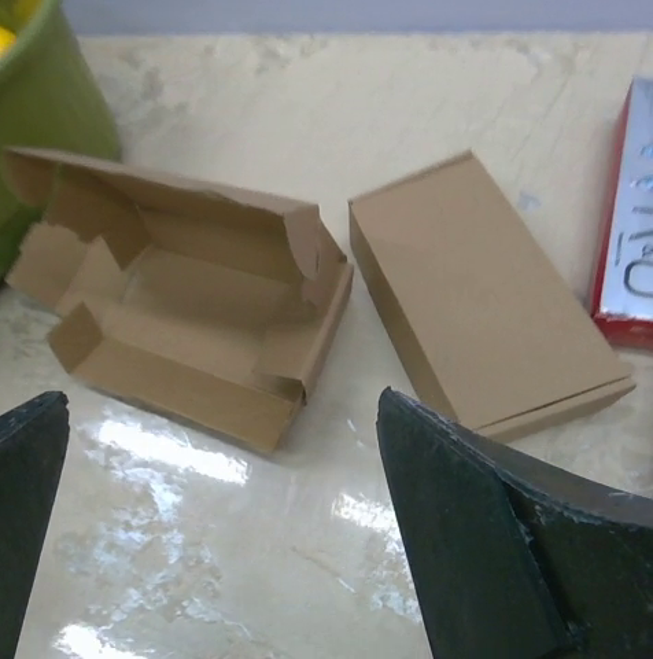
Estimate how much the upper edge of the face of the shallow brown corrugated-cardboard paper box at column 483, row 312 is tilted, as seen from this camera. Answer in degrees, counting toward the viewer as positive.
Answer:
-26
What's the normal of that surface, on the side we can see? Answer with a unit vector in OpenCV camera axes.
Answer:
x=-0.11, y=-0.41, z=-0.91
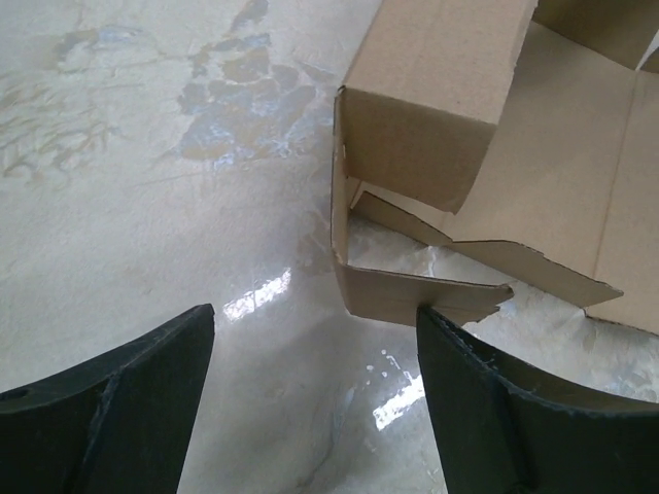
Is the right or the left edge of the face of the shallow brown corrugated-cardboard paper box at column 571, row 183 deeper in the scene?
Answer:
right
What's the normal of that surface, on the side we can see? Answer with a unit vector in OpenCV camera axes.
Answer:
x=0.15, y=-0.27, z=-0.95
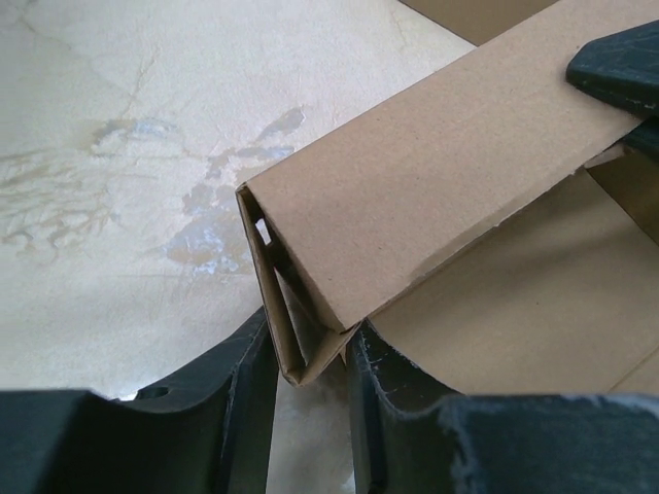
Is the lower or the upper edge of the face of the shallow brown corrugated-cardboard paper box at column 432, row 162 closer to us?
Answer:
lower
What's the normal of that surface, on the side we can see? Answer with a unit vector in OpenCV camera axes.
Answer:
x=0.00, y=-0.26, z=-0.96
